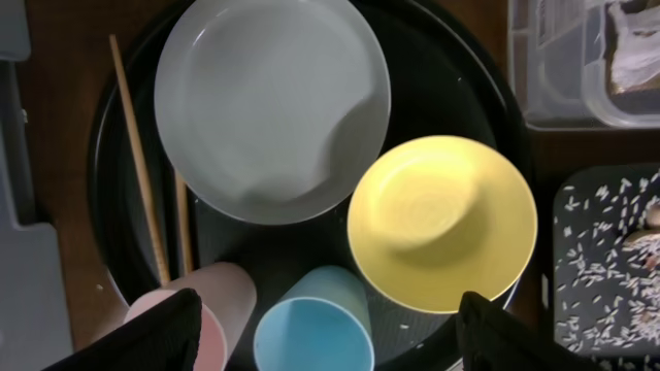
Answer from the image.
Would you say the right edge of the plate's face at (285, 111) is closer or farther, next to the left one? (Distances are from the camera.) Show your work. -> Normal (right, down, forward): x=-0.16, y=0.15, z=-0.98
Result: closer
